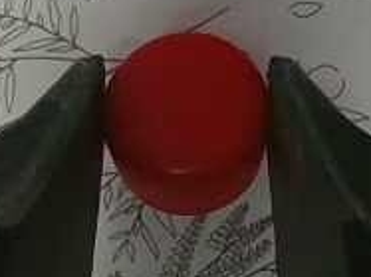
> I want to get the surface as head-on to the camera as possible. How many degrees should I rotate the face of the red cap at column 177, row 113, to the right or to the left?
Turn it right by 3 deg
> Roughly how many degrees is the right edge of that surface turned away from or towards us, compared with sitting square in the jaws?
Towards by 2 deg
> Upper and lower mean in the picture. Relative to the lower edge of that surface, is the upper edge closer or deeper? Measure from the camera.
Deeper
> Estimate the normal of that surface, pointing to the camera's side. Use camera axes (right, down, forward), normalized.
x=-0.05, y=-0.25, z=-0.97
